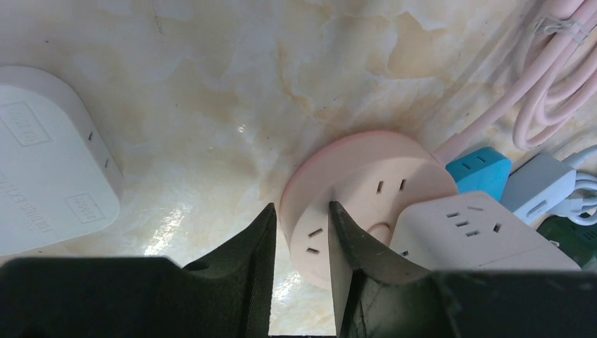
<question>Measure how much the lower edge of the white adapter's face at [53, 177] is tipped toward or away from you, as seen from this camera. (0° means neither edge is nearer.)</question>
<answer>away by 38 degrees</answer>
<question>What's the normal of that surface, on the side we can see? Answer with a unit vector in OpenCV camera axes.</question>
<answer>[0.34, 0.59, -0.74]</answer>
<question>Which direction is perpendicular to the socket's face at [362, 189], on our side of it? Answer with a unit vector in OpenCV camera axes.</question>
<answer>[0.23, 0.55, -0.81]</answer>
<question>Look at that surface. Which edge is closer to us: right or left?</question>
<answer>left</answer>
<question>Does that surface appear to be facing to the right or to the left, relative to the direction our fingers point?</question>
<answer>right</answer>
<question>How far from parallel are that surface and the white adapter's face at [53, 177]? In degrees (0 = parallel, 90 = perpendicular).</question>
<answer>8 degrees</answer>
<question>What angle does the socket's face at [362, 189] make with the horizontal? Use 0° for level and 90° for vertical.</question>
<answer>8 degrees</answer>
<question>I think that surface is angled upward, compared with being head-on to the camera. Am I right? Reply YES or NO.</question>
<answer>NO</answer>
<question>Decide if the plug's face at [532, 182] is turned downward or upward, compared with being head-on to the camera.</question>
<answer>up</answer>
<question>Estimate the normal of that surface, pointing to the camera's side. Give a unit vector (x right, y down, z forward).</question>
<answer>[-0.56, -0.53, -0.64]</answer>
